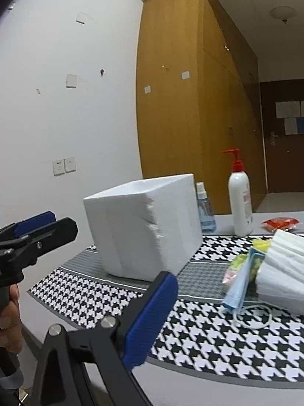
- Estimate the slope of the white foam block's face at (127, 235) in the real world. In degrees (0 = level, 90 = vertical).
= 89 deg
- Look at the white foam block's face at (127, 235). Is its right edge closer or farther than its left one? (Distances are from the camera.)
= closer
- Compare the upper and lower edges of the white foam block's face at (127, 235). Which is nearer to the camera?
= upper
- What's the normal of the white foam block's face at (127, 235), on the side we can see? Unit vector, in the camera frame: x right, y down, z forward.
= x=-0.55, y=0.27, z=-0.79
